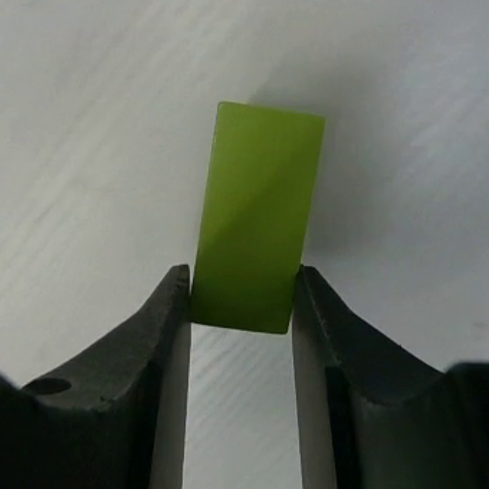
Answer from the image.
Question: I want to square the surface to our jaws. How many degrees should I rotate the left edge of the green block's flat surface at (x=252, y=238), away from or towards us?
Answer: turn it 1 deg towards us

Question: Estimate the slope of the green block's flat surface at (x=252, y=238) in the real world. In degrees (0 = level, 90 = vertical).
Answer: 8 deg

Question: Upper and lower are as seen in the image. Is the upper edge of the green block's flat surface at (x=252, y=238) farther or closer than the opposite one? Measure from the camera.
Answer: closer

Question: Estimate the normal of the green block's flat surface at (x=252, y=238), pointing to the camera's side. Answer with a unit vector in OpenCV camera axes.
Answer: x=-0.03, y=0.33, z=-0.94

